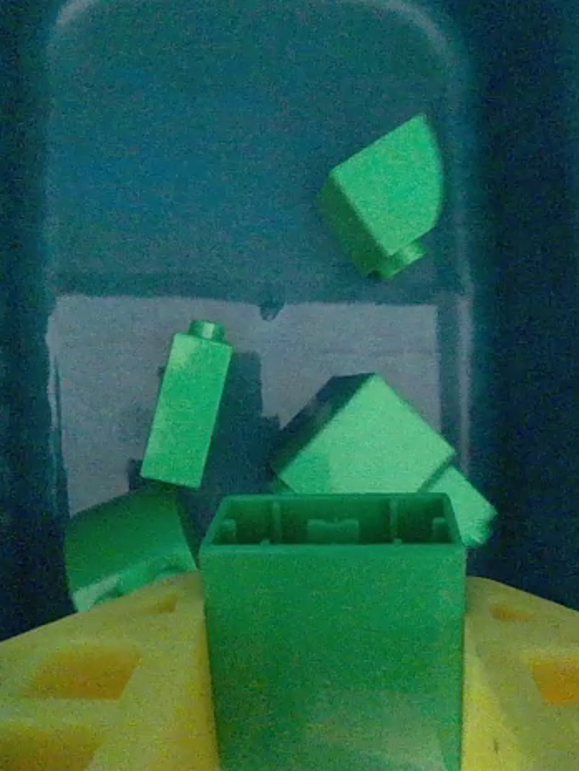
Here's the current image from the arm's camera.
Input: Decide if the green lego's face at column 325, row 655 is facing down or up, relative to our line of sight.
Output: Down.
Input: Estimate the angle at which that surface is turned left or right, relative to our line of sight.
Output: 6 deg left.
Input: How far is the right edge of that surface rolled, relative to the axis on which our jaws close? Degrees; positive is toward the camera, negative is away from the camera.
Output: 4
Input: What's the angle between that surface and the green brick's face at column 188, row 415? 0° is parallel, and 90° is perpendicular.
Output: 21 deg.
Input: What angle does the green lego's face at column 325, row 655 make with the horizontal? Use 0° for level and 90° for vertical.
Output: 18 deg.
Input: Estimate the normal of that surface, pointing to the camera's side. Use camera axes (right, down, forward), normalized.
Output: x=-0.15, y=0.20, z=-0.97
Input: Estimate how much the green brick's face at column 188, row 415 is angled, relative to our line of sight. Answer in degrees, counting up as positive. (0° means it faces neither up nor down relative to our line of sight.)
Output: 1
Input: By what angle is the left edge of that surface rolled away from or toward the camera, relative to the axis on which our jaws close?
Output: 10 deg toward the camera.
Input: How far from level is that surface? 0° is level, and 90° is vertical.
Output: 4 deg.
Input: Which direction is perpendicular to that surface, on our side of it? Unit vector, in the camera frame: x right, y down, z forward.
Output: x=0.10, y=-0.06, z=-0.99
